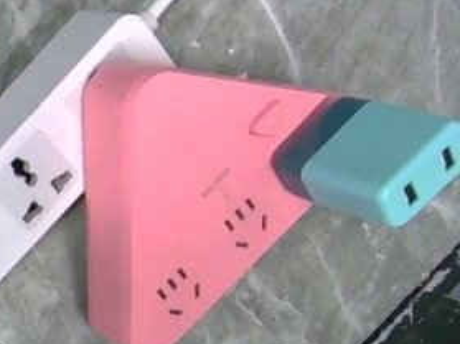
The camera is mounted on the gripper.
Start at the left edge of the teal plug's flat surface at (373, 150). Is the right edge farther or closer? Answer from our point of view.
Closer.
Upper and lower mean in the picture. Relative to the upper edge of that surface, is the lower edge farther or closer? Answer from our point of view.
Closer.
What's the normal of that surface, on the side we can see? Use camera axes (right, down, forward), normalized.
x=-0.36, y=-0.58, z=-0.73
